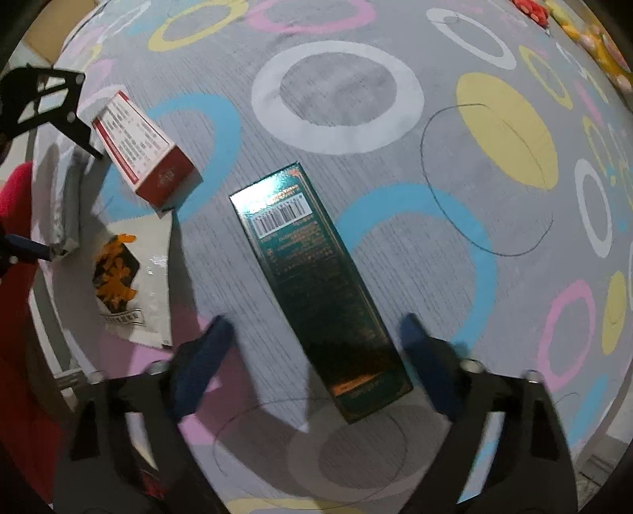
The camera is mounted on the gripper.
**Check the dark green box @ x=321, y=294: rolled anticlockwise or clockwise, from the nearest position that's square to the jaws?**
Anticlockwise

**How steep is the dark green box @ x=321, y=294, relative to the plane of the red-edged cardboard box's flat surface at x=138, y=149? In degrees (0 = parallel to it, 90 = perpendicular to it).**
0°

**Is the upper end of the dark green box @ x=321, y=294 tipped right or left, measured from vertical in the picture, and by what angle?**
27° left

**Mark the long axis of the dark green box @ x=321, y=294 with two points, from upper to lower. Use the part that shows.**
x=264, y=177 and x=380, y=408

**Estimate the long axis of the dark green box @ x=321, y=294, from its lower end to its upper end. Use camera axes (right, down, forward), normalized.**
[-0.45, -0.89, 0.07]

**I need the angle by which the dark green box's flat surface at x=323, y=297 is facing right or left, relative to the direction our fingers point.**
1° left

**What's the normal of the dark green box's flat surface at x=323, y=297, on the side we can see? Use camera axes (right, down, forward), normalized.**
[-0.02, -0.07, -1.00]

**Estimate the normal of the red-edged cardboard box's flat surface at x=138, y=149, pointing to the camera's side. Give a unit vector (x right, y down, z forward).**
[0.03, -0.09, -1.00]

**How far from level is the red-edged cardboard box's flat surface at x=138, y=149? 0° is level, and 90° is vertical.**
3°

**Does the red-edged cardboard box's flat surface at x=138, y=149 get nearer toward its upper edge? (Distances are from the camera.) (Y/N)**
N

